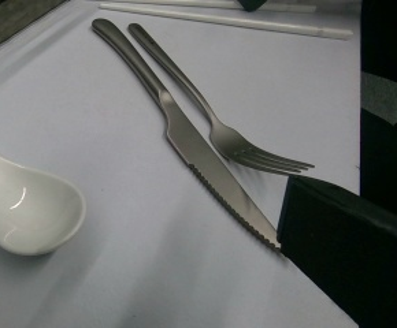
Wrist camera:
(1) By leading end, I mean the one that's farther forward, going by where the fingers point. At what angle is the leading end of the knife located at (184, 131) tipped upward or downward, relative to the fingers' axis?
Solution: up by 39°
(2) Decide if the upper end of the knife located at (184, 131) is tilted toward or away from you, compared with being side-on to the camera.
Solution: away
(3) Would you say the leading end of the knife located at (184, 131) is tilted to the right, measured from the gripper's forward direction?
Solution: nope
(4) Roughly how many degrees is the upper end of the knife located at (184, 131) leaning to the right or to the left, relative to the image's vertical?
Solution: left by 35°
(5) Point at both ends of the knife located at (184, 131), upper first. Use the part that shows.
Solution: (101, 14) and (271, 255)
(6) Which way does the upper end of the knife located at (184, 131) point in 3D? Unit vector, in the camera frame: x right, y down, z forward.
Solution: (-0.51, -0.77, 0.39)
